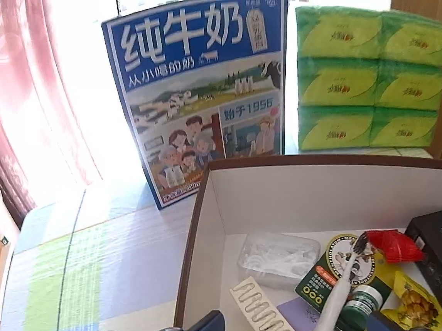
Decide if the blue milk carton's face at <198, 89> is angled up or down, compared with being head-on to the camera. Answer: down
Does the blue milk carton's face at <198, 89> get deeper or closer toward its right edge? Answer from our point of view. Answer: deeper
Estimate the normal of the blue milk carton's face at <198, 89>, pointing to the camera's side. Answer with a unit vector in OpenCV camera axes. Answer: [0.40, 0.48, -0.78]
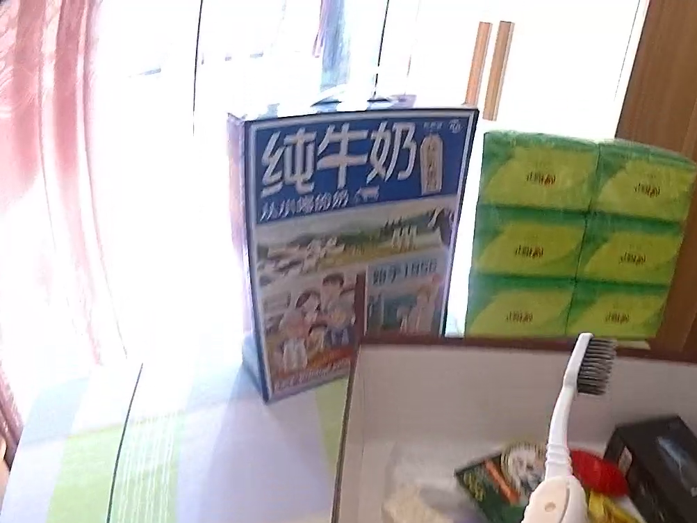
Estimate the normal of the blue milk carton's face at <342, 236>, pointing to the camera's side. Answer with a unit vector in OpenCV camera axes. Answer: [0.41, 0.37, -0.84]
